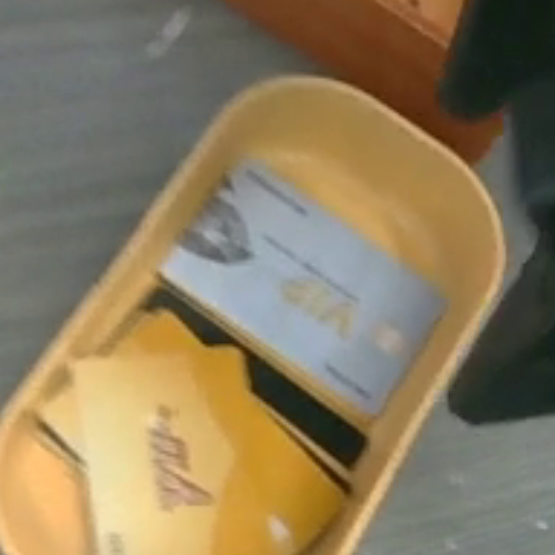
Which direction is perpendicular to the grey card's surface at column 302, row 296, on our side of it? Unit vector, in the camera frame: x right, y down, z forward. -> x=0.24, y=-0.39, z=-0.89
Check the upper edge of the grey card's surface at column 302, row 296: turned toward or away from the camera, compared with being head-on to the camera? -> Away.
